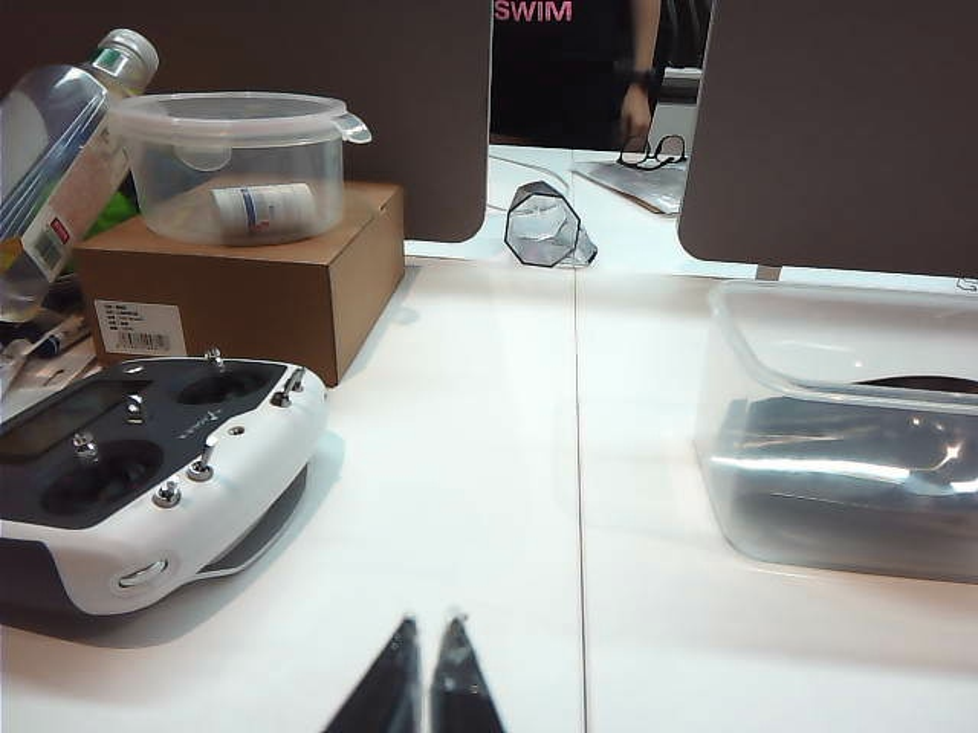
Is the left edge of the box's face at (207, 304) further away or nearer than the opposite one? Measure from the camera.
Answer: Further away.
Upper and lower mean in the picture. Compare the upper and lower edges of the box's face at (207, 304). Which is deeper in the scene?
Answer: Lower.
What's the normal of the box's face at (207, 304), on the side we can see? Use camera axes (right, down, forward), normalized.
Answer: [-0.09, 0.47, -0.88]
